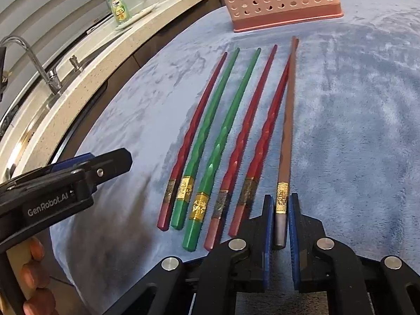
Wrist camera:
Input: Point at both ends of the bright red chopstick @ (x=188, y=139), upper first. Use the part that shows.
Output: (x=226, y=52) and (x=161, y=230)
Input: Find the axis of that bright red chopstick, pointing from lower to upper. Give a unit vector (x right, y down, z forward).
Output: [0.22, -0.80, 0.55]
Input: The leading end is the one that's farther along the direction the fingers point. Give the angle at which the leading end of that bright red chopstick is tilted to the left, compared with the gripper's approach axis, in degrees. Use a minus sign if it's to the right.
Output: -1
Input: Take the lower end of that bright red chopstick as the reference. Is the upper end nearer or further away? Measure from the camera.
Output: Further away.
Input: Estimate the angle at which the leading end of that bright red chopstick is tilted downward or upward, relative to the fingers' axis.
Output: Upward by 36°.
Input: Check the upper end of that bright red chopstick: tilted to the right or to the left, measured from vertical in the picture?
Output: To the right.
